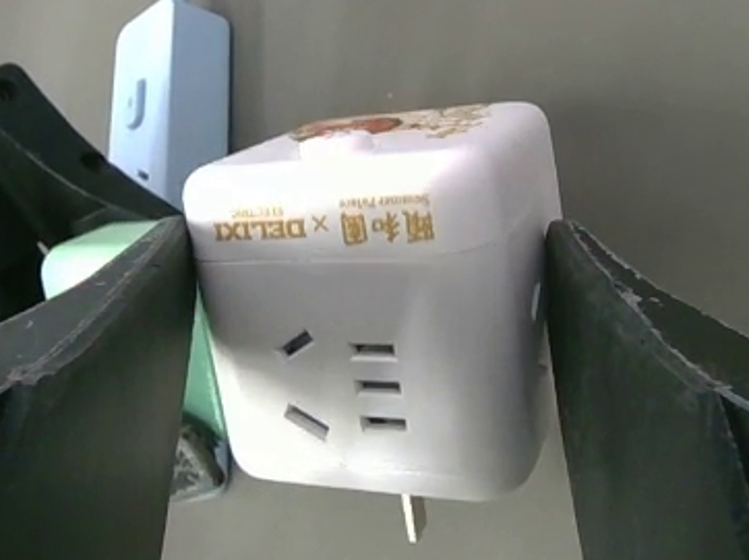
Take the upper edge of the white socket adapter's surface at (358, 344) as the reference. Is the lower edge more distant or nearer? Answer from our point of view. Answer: More distant.
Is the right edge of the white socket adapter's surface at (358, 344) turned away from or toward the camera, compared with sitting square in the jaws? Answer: Toward.
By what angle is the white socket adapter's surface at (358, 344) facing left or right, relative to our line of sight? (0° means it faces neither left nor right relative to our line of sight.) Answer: Left by 23 degrees.
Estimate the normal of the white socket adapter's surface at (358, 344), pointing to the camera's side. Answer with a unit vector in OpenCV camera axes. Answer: (-0.33, 0.37, -0.87)
